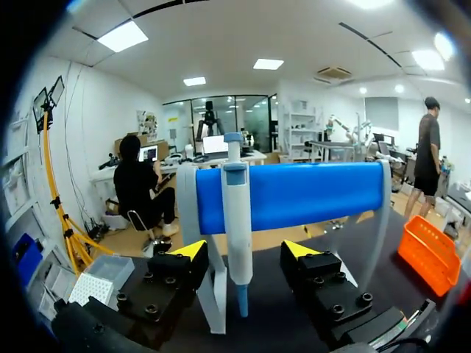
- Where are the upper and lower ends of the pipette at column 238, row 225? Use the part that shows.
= column 233, row 133 and column 244, row 316
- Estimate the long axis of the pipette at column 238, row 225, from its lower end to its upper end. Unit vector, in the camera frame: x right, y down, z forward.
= x=-0.05, y=-1.00, z=-0.06
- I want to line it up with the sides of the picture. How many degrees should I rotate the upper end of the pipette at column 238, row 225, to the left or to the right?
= turn it right by 4 degrees
